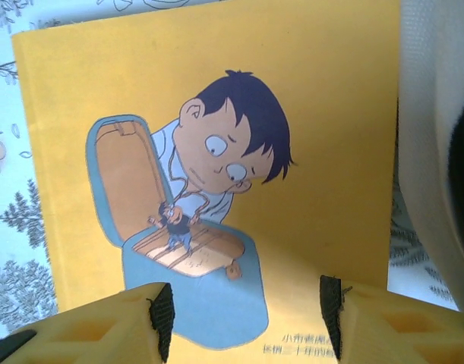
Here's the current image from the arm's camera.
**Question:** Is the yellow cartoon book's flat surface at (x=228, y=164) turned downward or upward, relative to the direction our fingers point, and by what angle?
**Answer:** 14 deg up.

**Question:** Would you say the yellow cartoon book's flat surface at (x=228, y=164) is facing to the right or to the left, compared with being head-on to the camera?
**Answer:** Left.

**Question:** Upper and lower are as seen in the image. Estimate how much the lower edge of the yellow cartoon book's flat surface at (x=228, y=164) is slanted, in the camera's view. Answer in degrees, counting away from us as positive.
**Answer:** 9

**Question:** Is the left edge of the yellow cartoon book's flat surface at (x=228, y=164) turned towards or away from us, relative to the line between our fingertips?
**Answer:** Away.

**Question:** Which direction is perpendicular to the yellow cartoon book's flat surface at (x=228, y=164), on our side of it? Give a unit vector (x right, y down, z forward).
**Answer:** x=-0.28, y=0.20, z=-0.94

